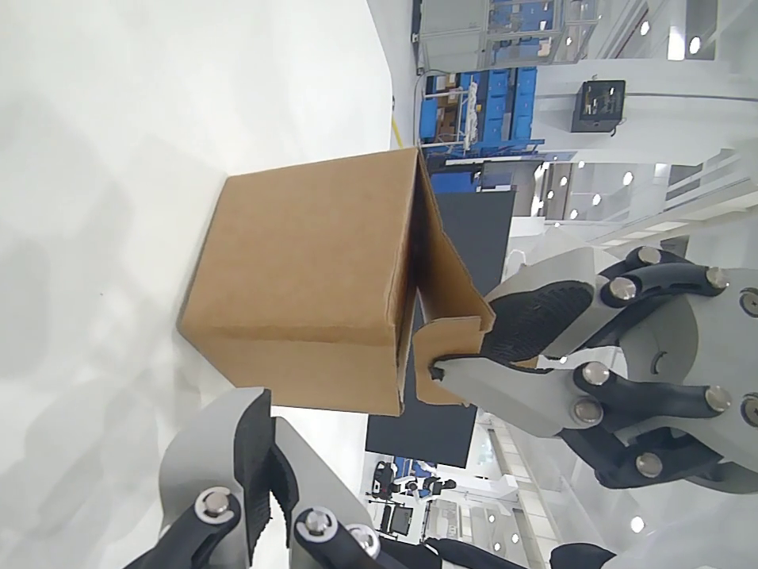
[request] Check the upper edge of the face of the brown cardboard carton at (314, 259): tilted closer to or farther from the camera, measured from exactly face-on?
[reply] farther from the camera
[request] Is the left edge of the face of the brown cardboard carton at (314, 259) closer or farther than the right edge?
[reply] farther
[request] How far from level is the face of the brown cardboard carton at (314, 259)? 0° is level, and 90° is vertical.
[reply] 88 deg
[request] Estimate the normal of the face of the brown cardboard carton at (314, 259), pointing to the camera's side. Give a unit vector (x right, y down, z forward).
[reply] x=-0.08, y=-0.62, z=-0.78
